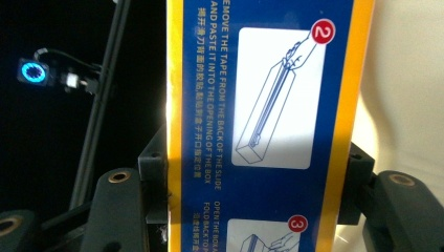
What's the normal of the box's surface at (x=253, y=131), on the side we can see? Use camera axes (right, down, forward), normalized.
[-0.03, 0.25, -0.97]

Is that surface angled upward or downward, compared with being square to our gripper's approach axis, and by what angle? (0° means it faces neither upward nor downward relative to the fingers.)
4° upward

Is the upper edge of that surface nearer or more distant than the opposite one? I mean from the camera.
Nearer

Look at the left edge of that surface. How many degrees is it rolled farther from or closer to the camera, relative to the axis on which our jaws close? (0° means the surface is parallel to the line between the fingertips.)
2° farther from the camera

